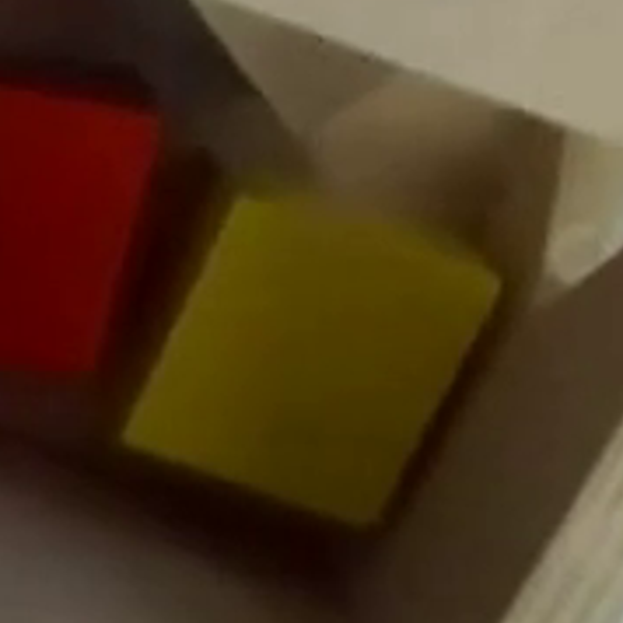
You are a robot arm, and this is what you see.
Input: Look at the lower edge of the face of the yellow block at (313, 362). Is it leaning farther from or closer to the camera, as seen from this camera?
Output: farther
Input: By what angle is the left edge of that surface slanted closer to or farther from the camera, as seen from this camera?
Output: 12° closer
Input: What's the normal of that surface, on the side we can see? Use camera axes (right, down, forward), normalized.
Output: [0.20, 0.18, -0.96]
